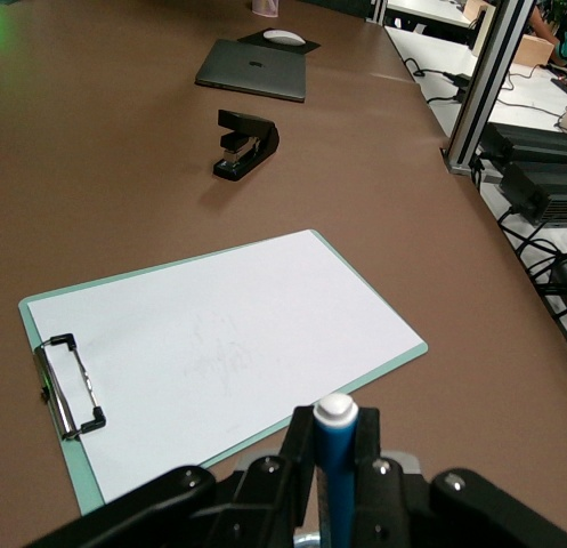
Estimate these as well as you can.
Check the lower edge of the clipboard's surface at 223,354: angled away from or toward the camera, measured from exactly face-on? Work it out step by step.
Normal (right, down, forward): x=0.11, y=-0.76, z=-0.65
Result: toward the camera
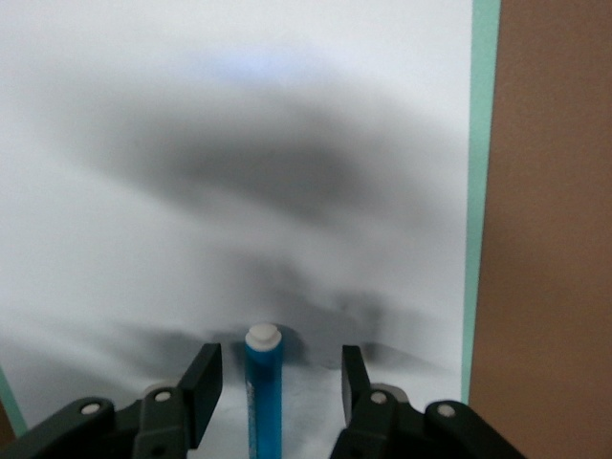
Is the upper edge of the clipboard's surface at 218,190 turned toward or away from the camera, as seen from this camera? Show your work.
Normal (right, down, forward): x=0.02, y=0.31, z=-0.95
Result: toward the camera
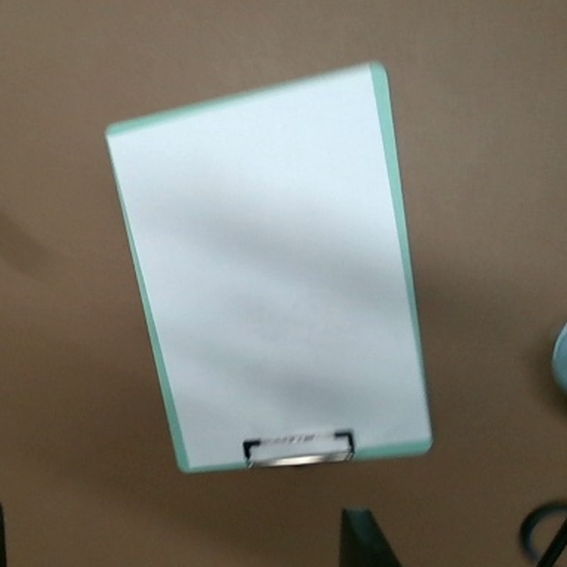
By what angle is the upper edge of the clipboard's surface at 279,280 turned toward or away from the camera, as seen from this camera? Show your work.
Normal (right, down, forward): x=-0.08, y=0.17, z=-0.98
Result: 10° toward the camera
